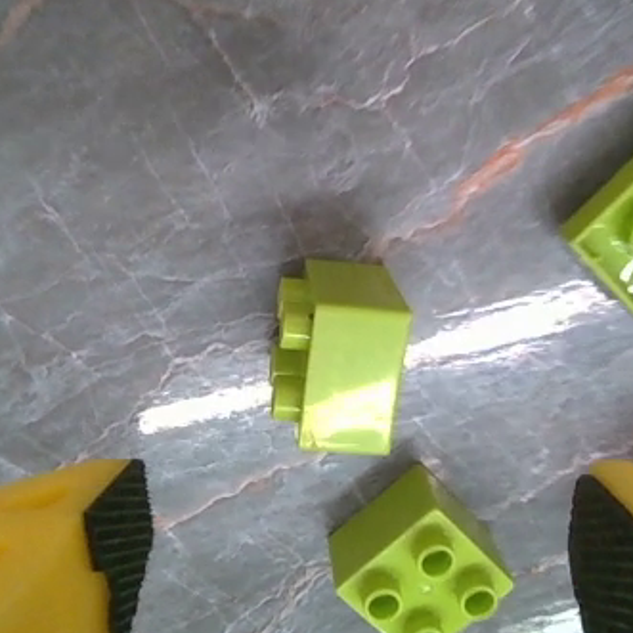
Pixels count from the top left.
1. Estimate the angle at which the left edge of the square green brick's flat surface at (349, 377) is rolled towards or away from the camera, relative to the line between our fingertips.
Towards by 9°
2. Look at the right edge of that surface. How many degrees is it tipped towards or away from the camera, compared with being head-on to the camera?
Away by 8°
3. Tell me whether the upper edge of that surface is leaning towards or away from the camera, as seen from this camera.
Towards
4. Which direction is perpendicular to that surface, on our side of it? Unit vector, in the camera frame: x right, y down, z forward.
x=0.09, y=0.35, z=-0.93
